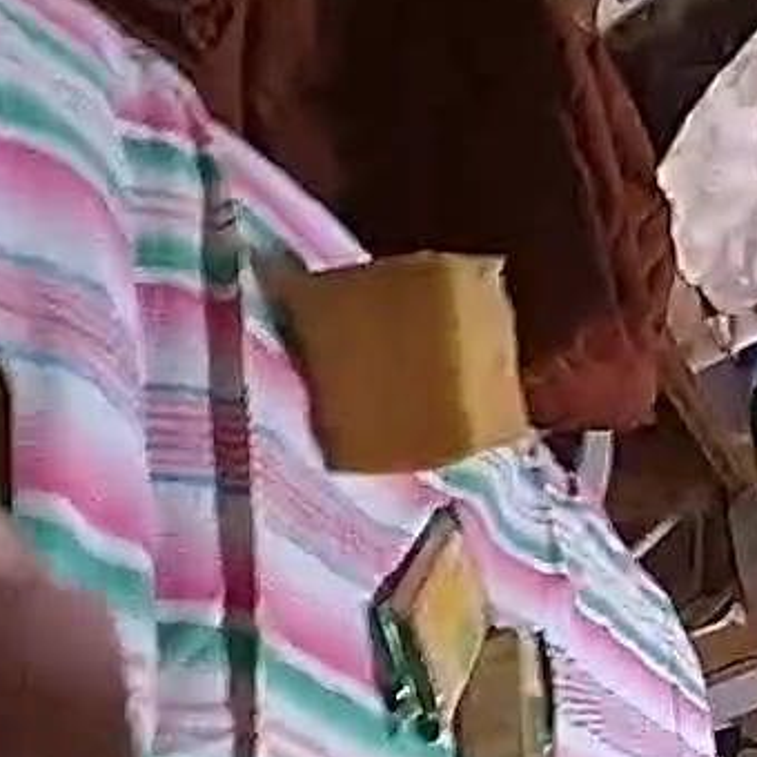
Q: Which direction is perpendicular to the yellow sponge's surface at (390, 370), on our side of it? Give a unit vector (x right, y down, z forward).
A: x=-0.25, y=0.15, z=-0.96
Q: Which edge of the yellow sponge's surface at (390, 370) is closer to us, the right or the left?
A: Right.
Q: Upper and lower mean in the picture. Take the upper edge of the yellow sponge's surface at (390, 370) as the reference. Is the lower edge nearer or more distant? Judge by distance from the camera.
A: More distant.
